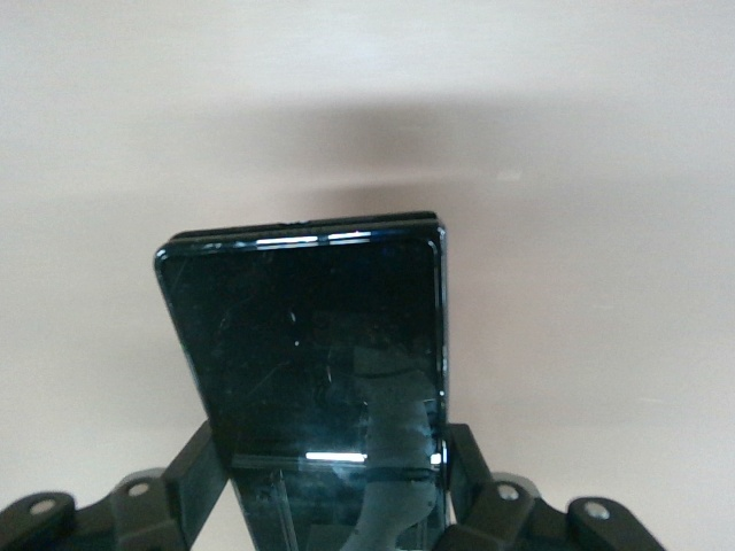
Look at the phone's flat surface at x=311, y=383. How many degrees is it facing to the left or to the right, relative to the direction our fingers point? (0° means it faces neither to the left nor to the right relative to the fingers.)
To the left by 4 degrees

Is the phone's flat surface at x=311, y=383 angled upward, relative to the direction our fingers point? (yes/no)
No

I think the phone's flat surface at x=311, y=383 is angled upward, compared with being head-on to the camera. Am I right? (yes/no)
No

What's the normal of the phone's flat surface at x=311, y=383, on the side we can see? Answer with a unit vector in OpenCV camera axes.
x=-0.06, y=0.42, z=-0.91

